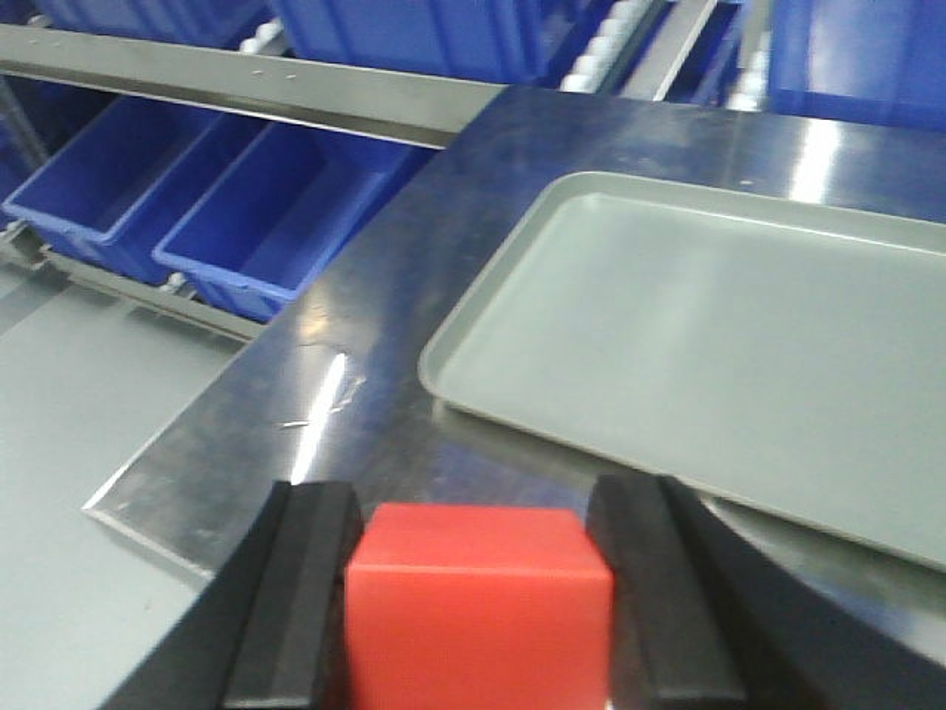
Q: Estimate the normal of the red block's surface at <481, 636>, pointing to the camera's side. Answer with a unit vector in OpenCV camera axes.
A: (0.08, 0.21, -0.98)
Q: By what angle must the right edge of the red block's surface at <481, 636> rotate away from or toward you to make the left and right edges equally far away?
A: turn it toward me by 6 degrees
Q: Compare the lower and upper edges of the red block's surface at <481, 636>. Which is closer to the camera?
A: the upper edge
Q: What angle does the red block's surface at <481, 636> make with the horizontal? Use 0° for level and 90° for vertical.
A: 57 degrees
